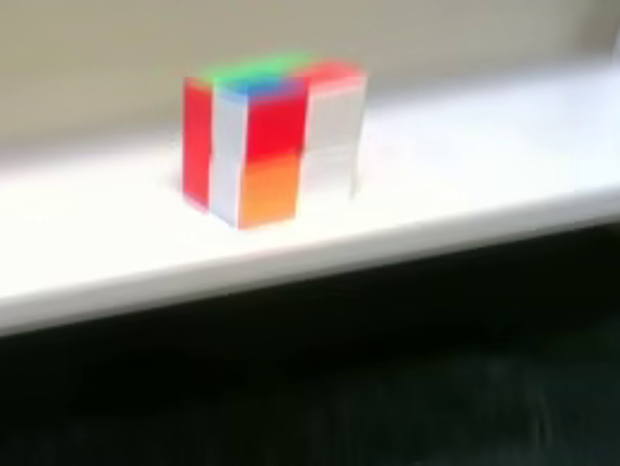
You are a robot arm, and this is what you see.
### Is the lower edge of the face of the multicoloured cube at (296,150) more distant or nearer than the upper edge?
more distant

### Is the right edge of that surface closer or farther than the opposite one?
farther

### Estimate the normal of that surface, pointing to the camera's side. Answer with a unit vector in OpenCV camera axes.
[0.51, 0.37, -0.78]

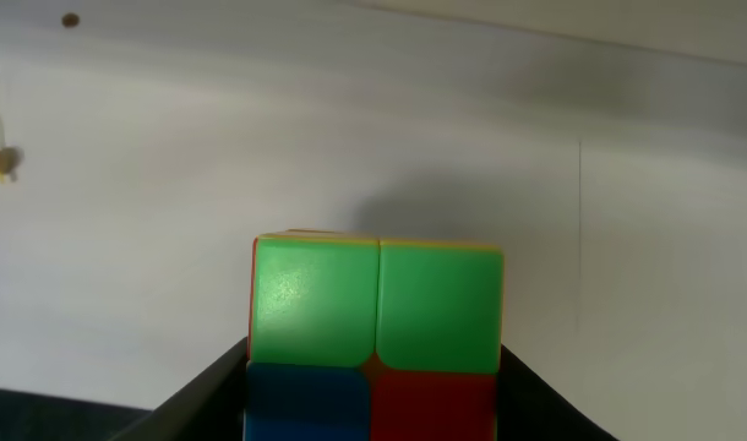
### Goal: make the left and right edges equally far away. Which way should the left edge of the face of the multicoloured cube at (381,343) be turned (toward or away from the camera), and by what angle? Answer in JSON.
{"turn": "away", "degrees": 1}

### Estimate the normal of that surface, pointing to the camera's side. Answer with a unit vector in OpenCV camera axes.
[-0.01, -0.06, -1.00]

